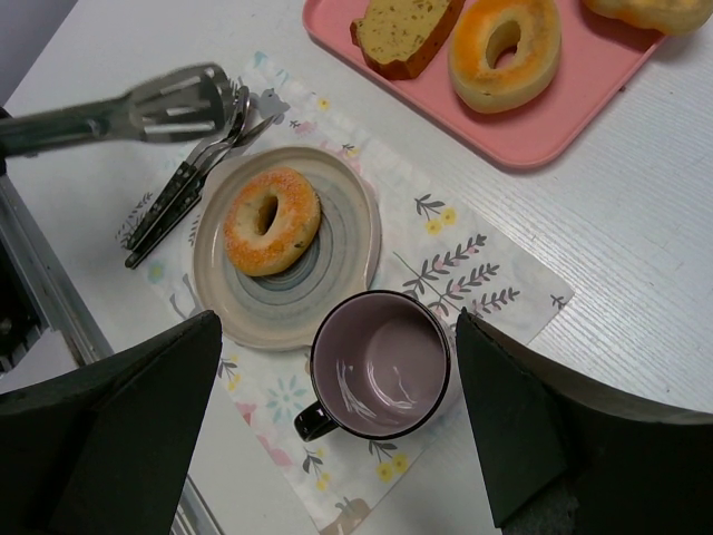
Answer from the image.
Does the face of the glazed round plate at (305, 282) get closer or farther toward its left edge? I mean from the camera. farther
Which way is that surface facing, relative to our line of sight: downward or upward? upward
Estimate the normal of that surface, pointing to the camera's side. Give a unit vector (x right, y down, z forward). [-0.37, -0.20, -0.91]
